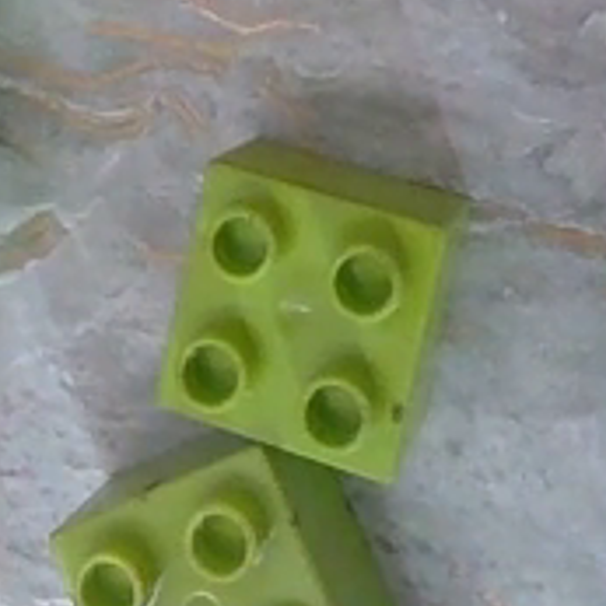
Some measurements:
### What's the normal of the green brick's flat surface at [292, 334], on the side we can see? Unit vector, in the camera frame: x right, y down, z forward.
x=-0.26, y=0.24, z=-0.94

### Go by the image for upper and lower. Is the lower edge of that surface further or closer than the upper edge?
Further

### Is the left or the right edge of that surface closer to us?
Right

